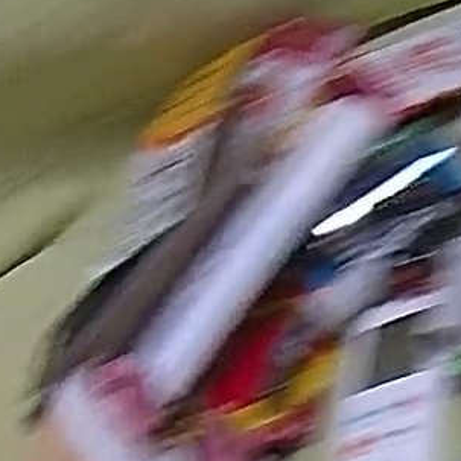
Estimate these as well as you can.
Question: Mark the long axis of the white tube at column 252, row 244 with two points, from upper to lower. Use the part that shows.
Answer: column 371, row 98 and column 143, row 398

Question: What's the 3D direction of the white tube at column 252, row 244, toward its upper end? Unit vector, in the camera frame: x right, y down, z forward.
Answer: x=0.62, y=-0.77, z=0.17

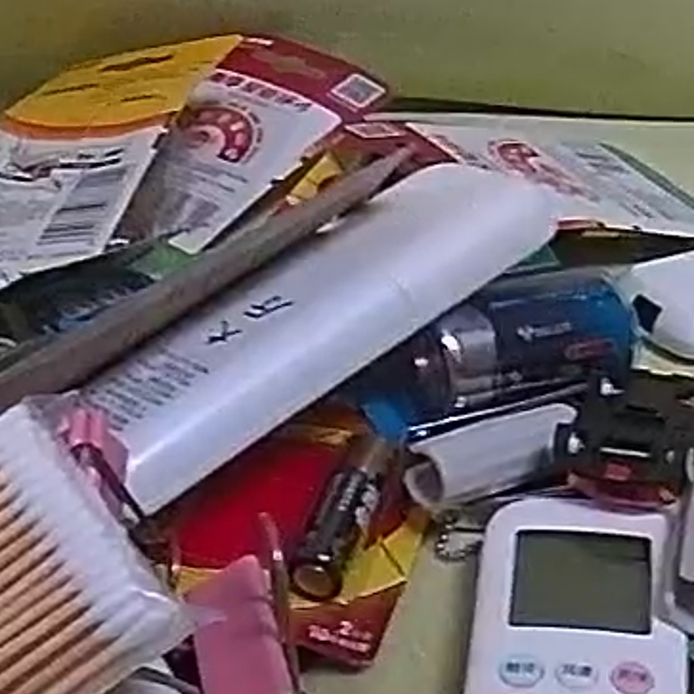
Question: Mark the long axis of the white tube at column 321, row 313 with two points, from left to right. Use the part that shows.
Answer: column 104, row 465 and column 540, row 169

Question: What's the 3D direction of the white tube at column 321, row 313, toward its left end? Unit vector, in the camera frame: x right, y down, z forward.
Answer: x=-0.71, y=0.52, z=-0.48

